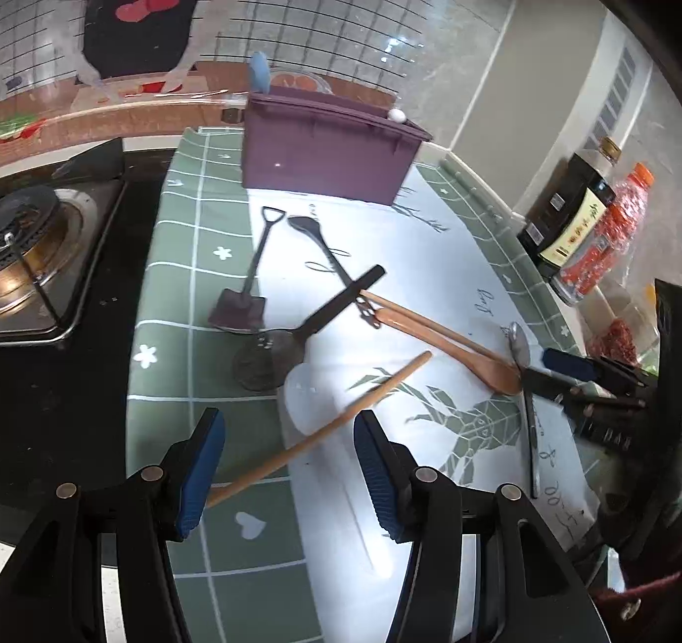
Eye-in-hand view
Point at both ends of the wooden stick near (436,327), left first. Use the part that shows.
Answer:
(360,291) and (510,365)
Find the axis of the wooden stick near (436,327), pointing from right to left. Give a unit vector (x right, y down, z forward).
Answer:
(-0.92, -0.39, -0.10)
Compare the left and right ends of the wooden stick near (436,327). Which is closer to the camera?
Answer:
The left end.
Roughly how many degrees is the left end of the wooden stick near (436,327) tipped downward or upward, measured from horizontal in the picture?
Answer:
26° upward.
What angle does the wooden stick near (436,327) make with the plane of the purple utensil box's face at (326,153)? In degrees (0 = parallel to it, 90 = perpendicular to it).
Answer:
29°.
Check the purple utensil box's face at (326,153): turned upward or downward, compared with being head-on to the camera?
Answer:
Downward.
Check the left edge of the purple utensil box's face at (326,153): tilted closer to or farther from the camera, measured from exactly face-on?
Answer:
Closer to the camera.
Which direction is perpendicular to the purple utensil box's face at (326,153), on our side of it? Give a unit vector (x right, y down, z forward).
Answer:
(0.23, 0.83, -0.51)
